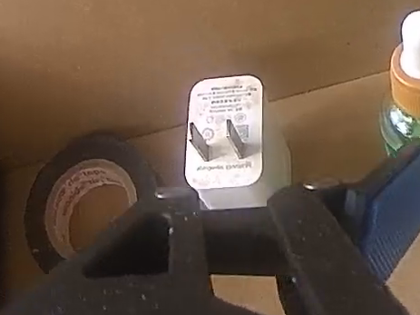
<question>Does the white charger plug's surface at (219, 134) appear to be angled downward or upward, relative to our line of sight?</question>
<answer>up</answer>
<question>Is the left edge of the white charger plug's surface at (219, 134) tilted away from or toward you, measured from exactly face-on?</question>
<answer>away</answer>
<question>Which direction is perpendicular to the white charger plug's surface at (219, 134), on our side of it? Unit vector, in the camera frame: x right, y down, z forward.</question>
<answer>[-0.30, -0.43, -0.85]</answer>
